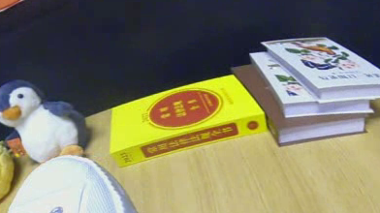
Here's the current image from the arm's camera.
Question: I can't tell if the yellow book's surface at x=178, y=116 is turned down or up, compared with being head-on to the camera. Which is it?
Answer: Up

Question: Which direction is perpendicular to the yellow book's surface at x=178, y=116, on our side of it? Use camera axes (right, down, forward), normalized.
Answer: x=-0.27, y=-0.82, z=-0.50

